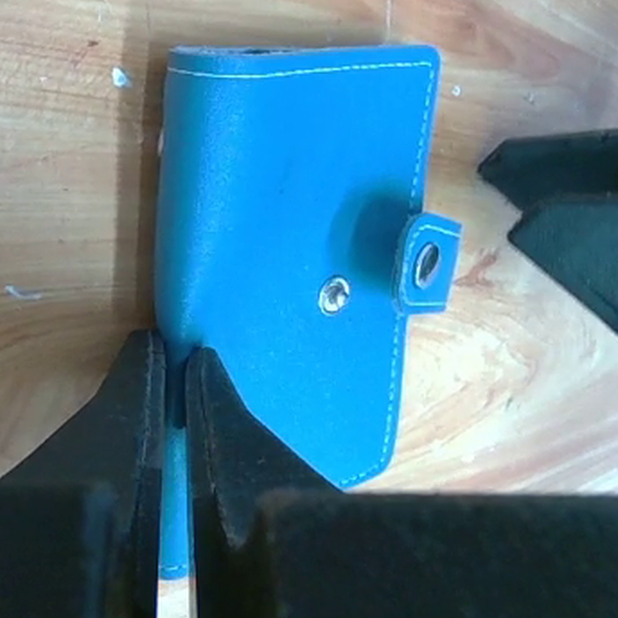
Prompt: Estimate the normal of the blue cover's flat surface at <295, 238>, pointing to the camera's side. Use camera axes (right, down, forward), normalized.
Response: x=0.73, y=0.35, z=-0.59

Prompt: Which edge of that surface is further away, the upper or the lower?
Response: lower

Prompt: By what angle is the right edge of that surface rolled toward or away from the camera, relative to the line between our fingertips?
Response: away by 39°

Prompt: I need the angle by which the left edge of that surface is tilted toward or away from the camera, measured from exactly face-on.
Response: toward by 49°

